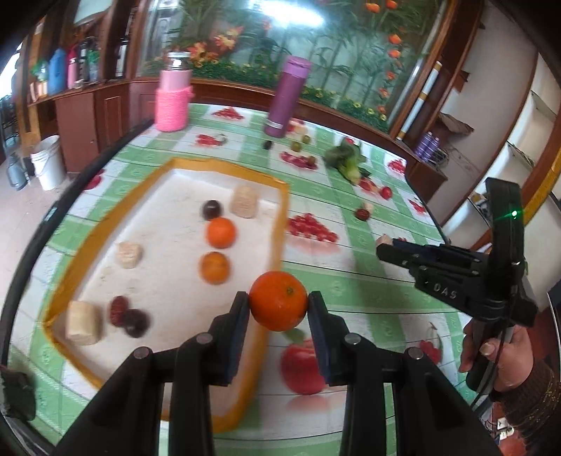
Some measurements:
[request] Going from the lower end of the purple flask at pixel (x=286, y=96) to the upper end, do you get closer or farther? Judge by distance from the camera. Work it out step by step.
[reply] Ends: upper (x=300, y=57); lower (x=272, y=136)
Axis, lower to upper (right, down, forward): (0.30, -0.67, -0.68)
Result: Closer.
